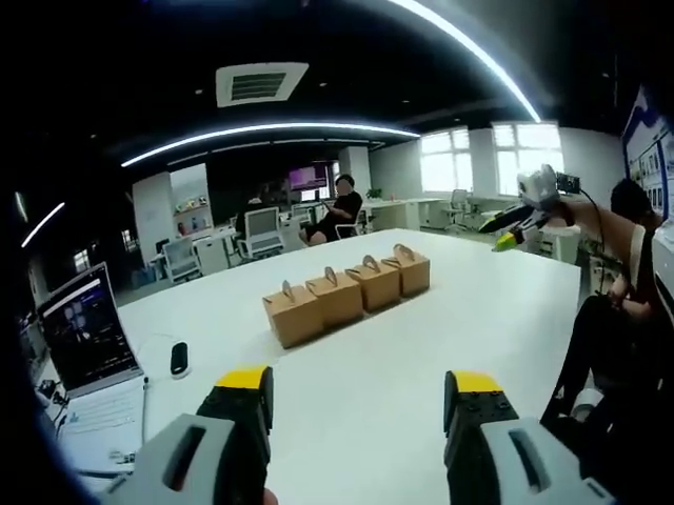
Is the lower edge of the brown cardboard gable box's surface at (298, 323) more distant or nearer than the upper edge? more distant
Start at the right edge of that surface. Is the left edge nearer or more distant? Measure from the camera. nearer
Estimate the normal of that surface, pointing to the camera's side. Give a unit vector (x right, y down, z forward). x=0.50, y=0.15, z=-0.85
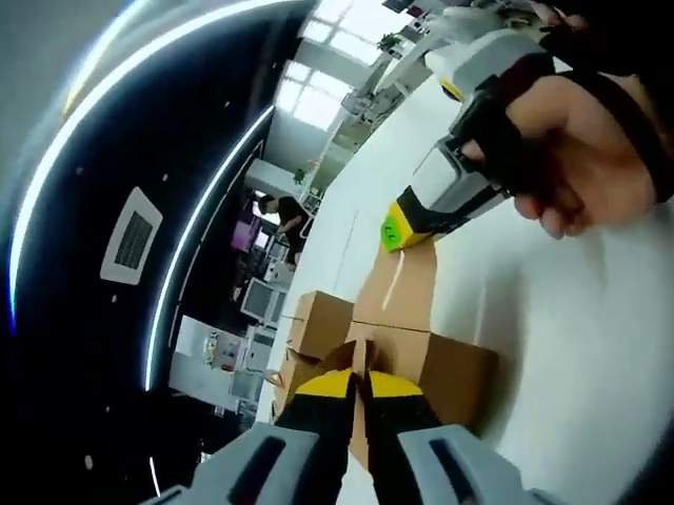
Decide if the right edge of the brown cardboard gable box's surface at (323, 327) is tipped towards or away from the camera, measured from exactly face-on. away
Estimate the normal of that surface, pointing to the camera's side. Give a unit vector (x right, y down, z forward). x=0.37, y=-0.24, z=-0.90
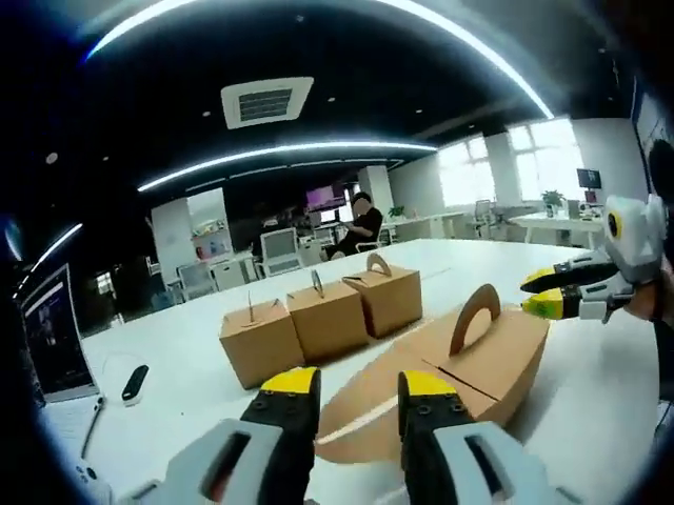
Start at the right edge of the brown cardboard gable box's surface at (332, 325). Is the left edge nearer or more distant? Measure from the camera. nearer
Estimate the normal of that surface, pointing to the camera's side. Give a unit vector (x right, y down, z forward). x=0.29, y=0.06, z=-0.95
